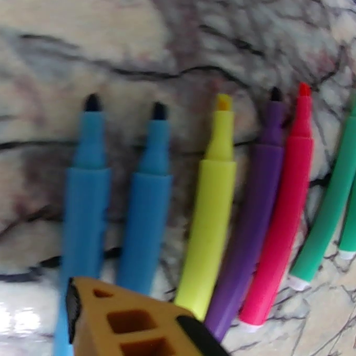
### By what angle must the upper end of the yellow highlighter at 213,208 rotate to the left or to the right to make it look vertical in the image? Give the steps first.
Ends: upper 223,94; lower 187,319
Result: turn it to the left by 9 deg

